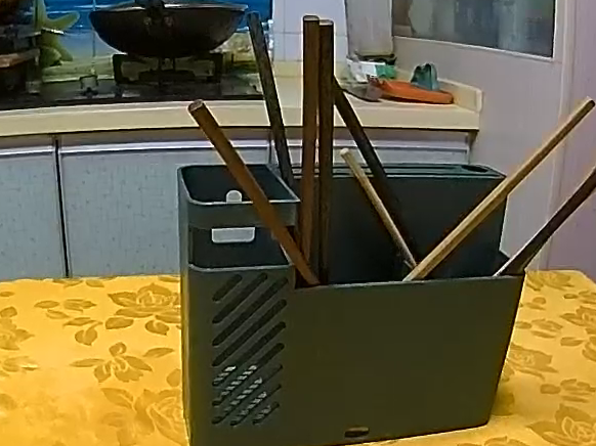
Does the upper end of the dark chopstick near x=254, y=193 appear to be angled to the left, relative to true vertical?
yes
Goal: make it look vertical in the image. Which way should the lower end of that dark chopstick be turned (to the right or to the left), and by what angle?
turn it left by 34°
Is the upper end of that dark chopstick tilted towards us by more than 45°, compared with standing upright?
no
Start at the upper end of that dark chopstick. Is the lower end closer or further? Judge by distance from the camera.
further
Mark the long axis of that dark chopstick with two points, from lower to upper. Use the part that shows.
x=313, y=284 and x=192, y=103
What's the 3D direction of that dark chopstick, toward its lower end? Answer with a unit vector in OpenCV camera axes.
x=0.39, y=0.63, z=0.67
